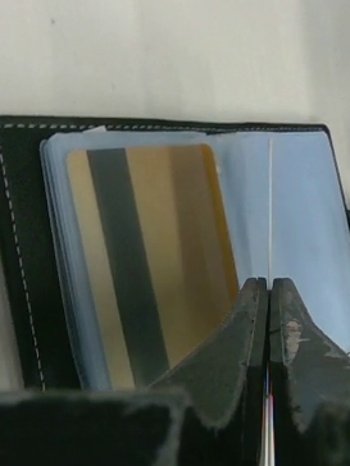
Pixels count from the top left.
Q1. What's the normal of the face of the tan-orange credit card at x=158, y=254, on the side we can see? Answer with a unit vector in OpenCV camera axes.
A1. (0.61, -0.14, -0.78)

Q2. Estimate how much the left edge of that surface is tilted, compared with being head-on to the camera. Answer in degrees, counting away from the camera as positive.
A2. -36

